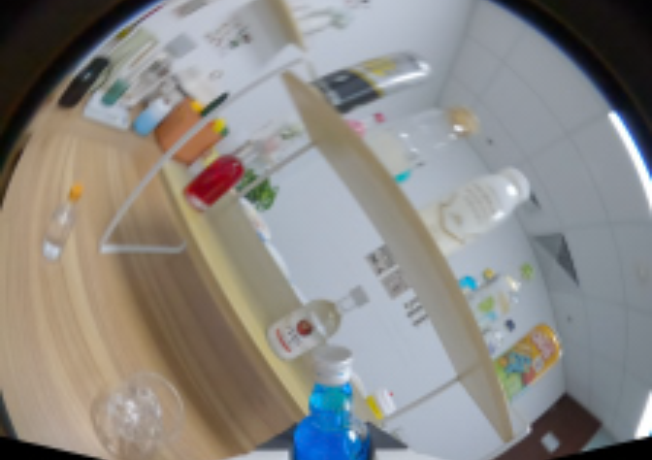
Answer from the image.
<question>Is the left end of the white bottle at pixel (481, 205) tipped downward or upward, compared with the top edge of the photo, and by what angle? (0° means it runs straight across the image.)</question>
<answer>32° down</answer>
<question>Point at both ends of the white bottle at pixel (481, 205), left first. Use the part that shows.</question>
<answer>(434, 234) and (525, 178)</answer>
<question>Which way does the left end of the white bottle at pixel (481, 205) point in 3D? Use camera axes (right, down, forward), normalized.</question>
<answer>(-0.84, 0.54, -0.04)</answer>
